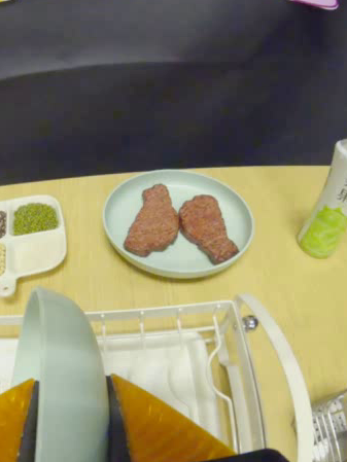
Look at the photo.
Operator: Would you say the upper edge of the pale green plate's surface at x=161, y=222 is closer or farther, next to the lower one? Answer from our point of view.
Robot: farther
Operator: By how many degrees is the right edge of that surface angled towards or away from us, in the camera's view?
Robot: 0°
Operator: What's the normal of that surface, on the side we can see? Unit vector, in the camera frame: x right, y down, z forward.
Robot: x=0.03, y=-0.67, z=-0.74
